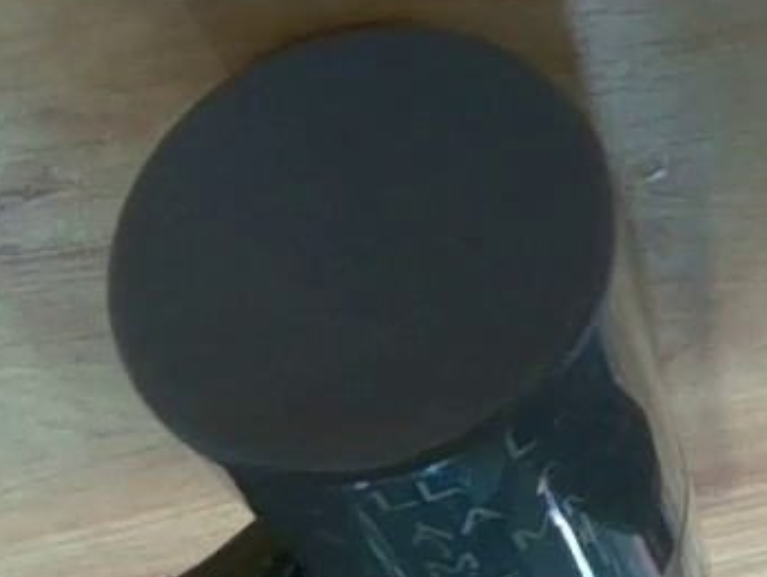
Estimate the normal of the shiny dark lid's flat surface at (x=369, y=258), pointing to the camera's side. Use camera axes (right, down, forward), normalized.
[-0.20, -0.42, -0.89]

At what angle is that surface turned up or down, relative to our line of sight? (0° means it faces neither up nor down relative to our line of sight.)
Up by 26 degrees.

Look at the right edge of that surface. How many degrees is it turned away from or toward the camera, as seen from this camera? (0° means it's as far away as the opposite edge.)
Toward by 14 degrees.

